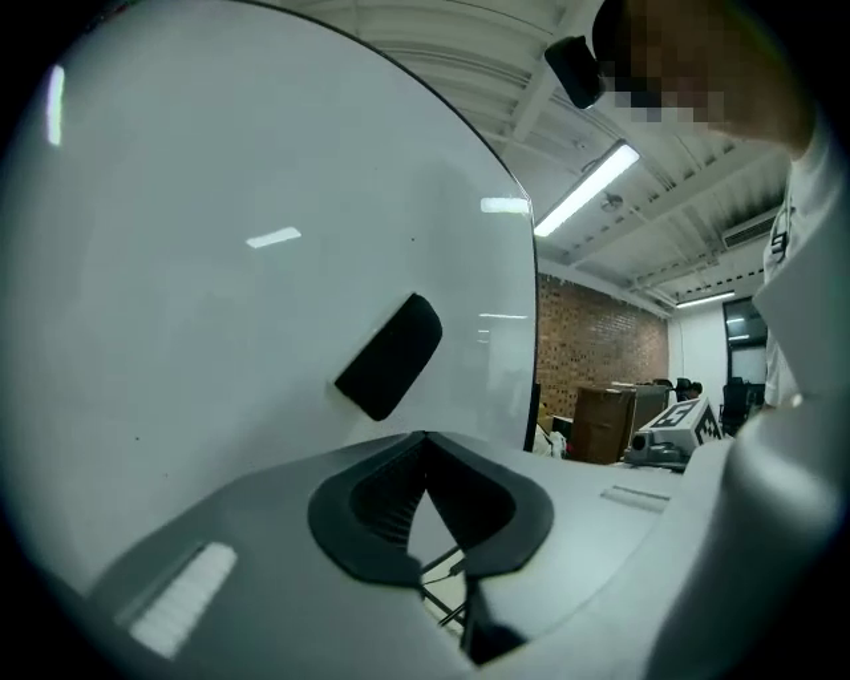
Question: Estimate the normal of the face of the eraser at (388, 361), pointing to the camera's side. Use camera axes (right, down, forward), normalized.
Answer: [0.65, -0.02, -0.76]

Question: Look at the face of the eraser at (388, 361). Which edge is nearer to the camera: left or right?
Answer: the left edge

